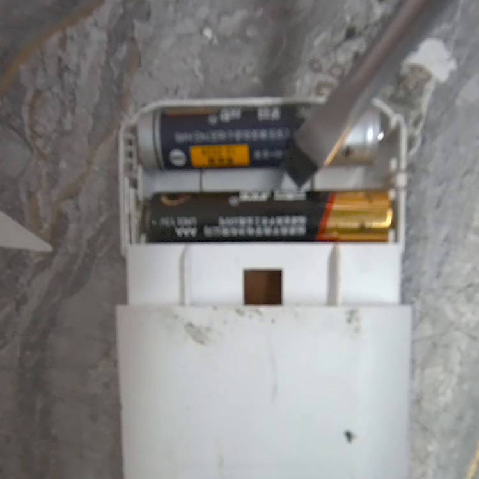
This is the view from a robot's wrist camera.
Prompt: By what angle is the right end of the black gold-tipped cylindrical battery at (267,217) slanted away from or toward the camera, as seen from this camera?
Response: 0°

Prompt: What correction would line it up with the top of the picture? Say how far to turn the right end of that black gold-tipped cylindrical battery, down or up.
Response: 0°

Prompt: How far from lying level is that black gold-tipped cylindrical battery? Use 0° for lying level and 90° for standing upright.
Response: 0°

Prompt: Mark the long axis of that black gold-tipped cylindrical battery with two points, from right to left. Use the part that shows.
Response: (393,217) and (142,218)

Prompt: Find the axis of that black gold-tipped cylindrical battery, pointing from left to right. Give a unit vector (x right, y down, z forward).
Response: [1.00, -0.01, -0.07]

